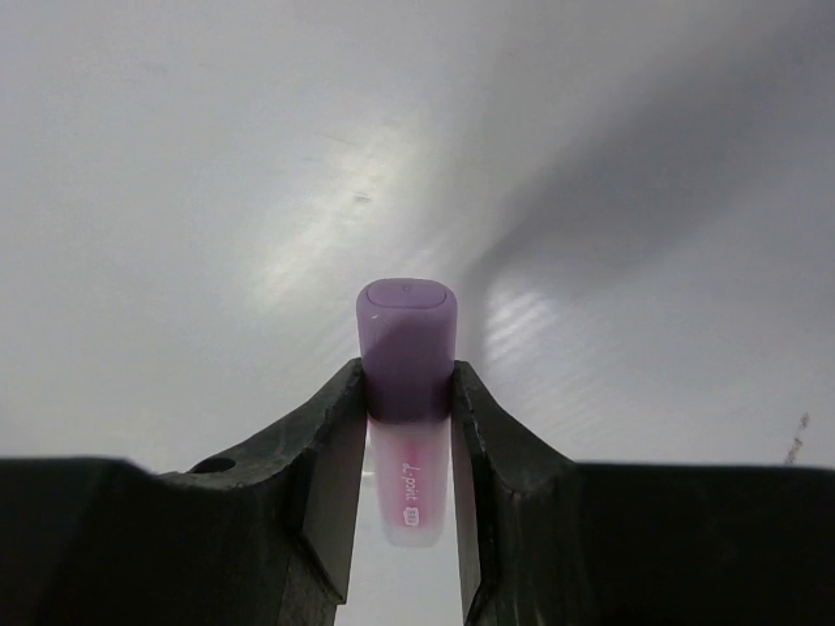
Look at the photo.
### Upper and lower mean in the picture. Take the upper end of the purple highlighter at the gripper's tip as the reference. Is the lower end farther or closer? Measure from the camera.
Farther

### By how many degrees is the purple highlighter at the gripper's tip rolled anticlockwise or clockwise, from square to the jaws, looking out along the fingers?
0°

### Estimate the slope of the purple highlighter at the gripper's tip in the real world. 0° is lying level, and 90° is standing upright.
12°

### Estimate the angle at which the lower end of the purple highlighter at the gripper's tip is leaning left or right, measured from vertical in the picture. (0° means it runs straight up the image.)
Right by 2°

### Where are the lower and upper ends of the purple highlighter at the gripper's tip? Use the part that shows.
(x=414, y=546) and (x=405, y=279)

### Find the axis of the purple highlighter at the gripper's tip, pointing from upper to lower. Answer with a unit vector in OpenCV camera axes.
x=0.01, y=0.80, z=0.60

